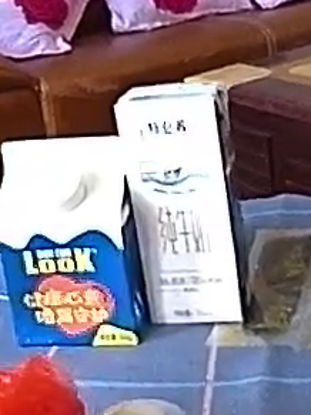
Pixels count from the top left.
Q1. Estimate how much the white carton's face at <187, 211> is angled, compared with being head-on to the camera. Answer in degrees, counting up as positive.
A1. -22

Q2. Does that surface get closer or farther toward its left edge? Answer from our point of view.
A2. Farther.

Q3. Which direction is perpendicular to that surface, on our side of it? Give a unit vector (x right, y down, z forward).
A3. [-0.21, 0.36, -0.91]

